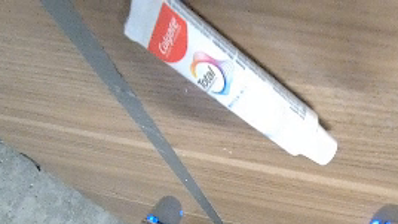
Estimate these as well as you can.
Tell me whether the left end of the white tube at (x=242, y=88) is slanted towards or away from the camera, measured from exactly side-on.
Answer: towards the camera
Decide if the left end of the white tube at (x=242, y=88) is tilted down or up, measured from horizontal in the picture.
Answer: up
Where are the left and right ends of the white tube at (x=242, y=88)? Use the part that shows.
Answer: (x=130, y=5) and (x=333, y=155)
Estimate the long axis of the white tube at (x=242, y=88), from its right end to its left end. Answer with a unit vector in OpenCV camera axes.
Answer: x=-0.88, y=-0.47, z=-0.08
